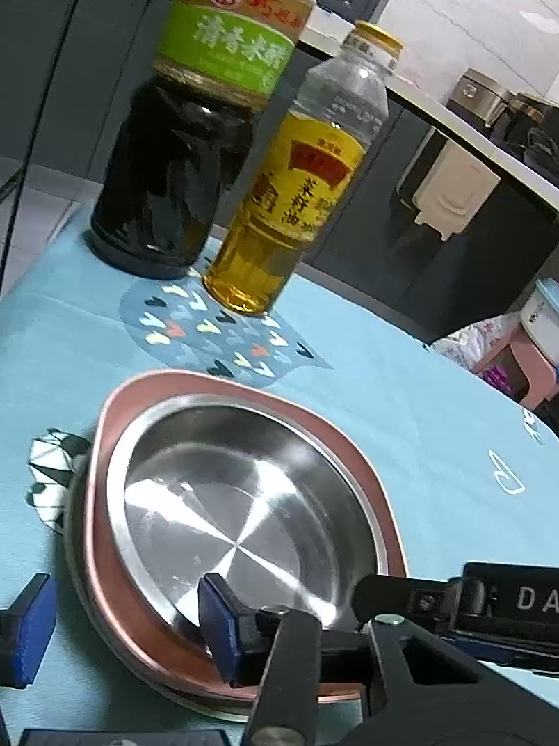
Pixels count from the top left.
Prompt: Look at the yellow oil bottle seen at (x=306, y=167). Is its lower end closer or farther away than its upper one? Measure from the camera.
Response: Farther away

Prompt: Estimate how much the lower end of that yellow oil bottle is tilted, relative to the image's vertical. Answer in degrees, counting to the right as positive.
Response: -27

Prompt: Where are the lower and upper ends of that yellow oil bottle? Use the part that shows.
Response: (x=231, y=311) and (x=377, y=27)

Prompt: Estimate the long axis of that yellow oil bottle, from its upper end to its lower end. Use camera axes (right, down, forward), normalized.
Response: [-0.49, 0.73, 0.48]

